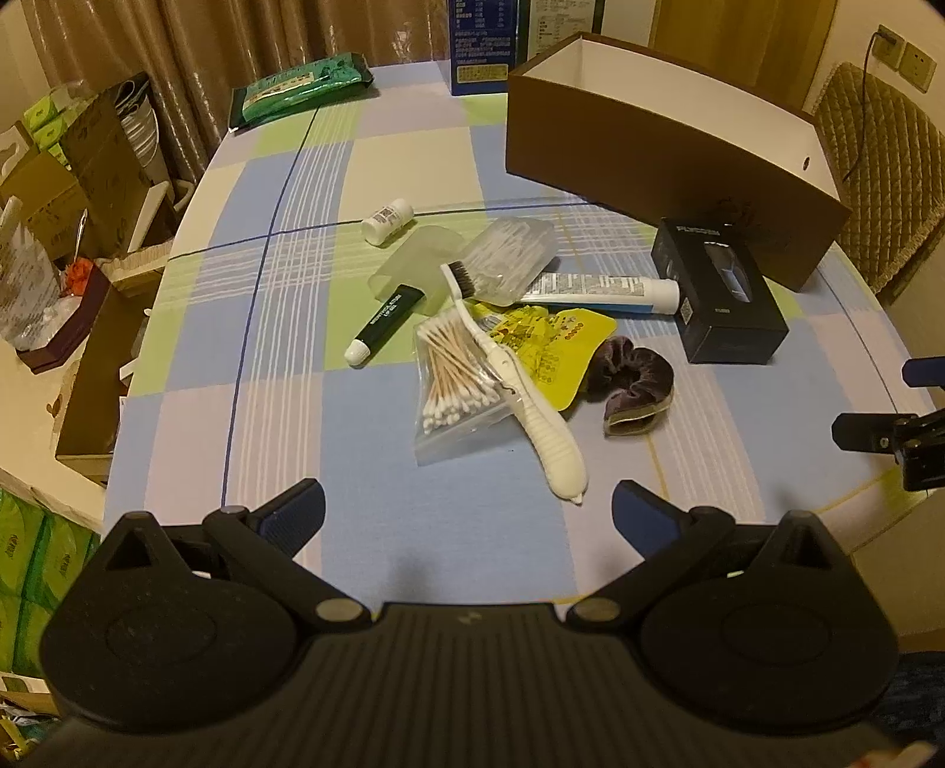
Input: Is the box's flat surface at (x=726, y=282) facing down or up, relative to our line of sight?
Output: up
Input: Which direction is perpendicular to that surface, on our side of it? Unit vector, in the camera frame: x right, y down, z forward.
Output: (-0.02, -0.50, -0.87)
